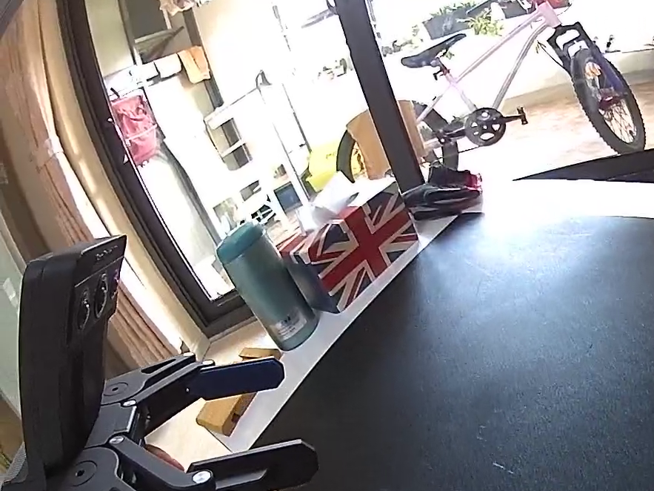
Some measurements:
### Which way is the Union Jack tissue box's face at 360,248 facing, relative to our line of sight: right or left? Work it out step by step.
Normal (right, down, forward): (0.50, 0.05, -0.86)
Result: right

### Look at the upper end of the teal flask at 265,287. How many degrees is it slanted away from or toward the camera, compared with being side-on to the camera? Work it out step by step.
Ends: upper 232,231; lower 302,342
Axis, lower to upper (right, down, forward): (-0.48, -0.82, -0.30)
Result: toward by 18 deg

